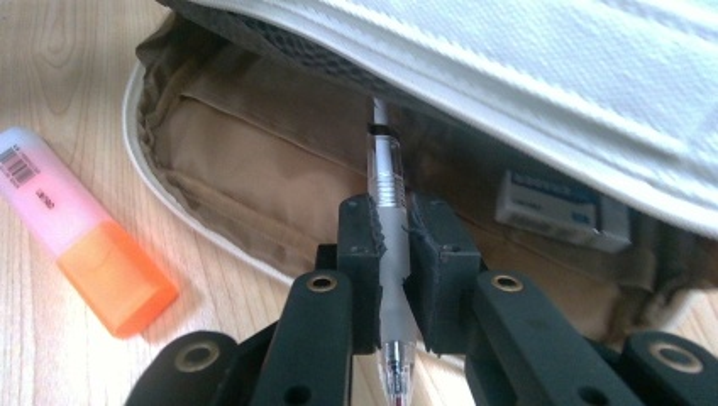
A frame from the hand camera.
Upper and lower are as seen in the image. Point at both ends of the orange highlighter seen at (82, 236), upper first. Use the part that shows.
(1, 133) and (150, 323)
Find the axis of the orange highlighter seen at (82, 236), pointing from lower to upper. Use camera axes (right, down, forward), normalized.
(-0.74, -0.59, 0.33)
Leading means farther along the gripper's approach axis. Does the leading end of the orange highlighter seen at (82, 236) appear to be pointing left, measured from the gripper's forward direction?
Yes.
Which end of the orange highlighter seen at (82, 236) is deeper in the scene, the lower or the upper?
Upper.
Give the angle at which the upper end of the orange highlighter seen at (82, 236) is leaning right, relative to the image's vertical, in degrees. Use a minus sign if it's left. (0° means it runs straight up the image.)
-38
